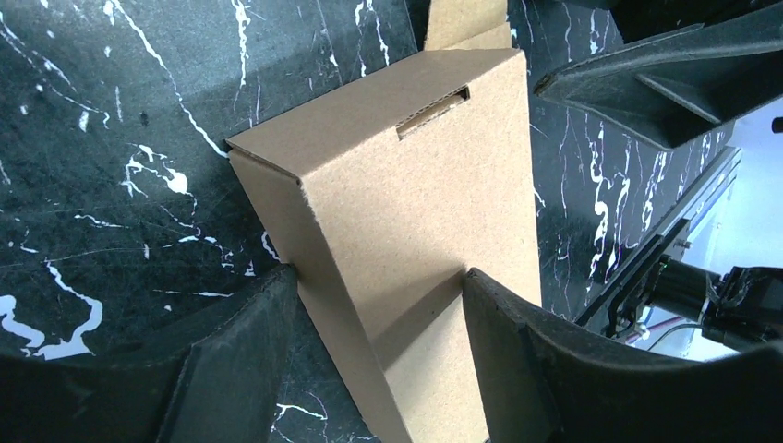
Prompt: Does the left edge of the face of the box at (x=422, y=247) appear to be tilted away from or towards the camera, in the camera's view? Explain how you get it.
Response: Normal (right, down, forward): [0.63, 0.29, -0.72]
Result: Towards.

